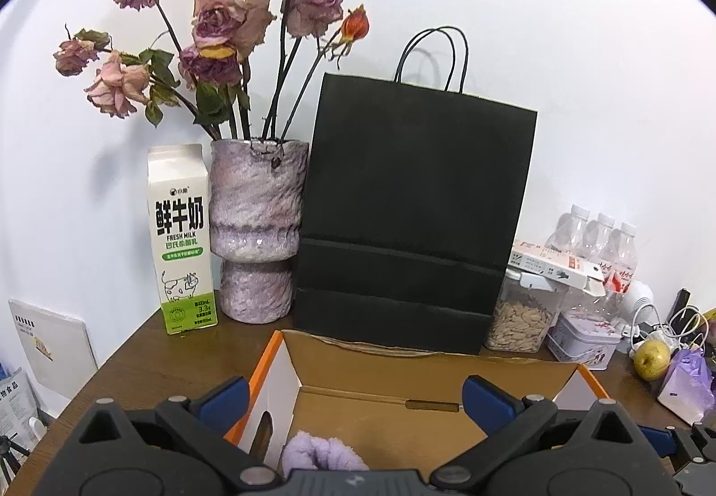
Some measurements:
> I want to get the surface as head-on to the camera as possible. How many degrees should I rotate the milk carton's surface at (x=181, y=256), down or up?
turn it 18 degrees up
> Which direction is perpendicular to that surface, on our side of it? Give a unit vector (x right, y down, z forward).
[0.58, 0.30, -0.76]
